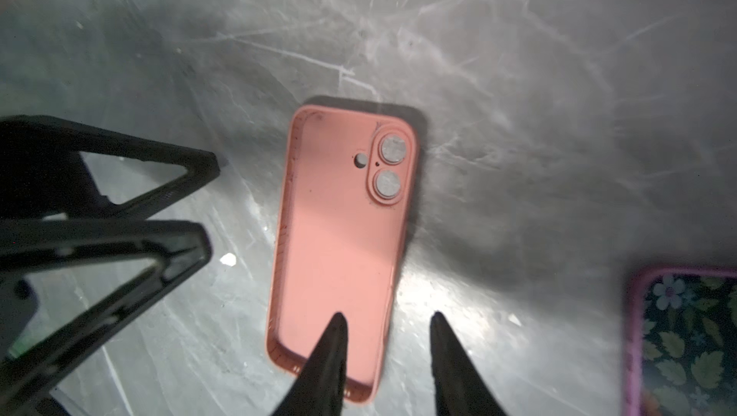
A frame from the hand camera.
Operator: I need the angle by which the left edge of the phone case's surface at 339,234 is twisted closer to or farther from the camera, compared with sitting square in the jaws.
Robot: Farther by 17 deg
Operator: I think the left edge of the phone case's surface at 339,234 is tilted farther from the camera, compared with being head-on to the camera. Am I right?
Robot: Yes
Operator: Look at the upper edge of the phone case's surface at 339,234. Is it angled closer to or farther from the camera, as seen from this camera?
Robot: Closer
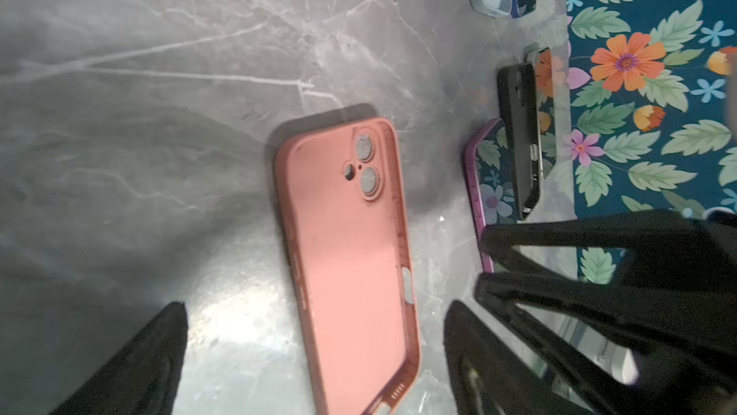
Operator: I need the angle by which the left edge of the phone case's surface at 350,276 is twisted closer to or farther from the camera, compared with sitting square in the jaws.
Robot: Closer by 39 deg
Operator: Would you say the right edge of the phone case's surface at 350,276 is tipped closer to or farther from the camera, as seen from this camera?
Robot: Farther
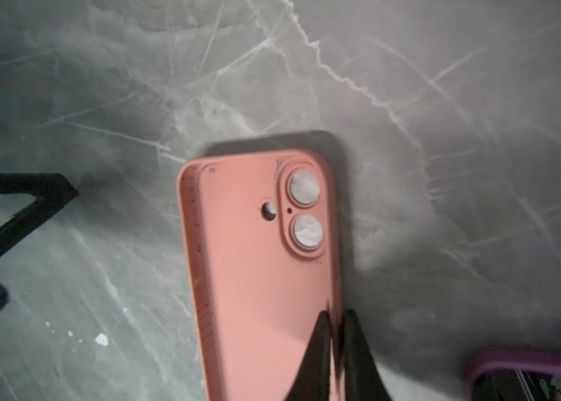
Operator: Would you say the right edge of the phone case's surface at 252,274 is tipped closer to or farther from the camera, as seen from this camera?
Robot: Closer
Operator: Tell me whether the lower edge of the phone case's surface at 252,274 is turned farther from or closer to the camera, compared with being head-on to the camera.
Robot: Farther
